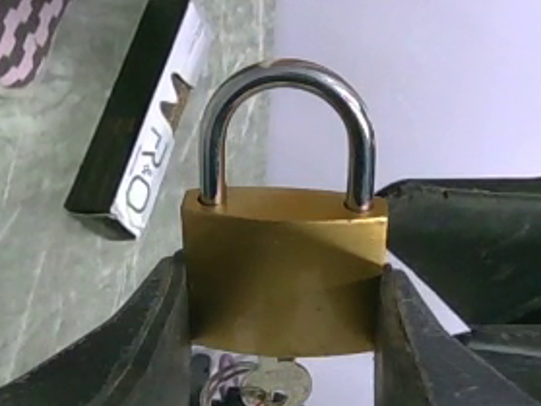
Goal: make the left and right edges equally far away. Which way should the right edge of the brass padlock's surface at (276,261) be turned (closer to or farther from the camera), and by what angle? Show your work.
Normal (right, down, forward): [-0.06, 0.43, -0.90]
Result: turn it farther from the camera by 3 degrees
